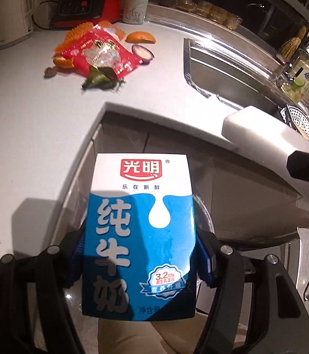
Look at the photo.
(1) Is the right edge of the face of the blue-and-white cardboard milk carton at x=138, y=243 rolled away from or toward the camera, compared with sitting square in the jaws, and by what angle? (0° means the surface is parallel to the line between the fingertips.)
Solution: 1 degree toward
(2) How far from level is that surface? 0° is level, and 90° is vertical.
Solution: 11 degrees
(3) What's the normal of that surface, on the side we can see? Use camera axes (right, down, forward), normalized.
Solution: (0.08, -0.49, -0.87)
